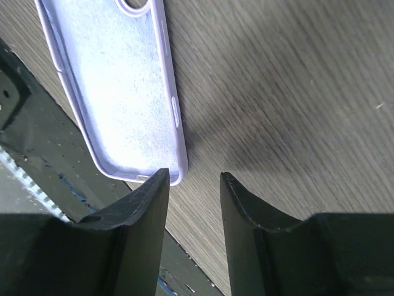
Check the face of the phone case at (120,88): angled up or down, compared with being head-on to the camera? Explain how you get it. Normal (right, down, forward): [-0.32, 0.47, -0.82]
Result: Down
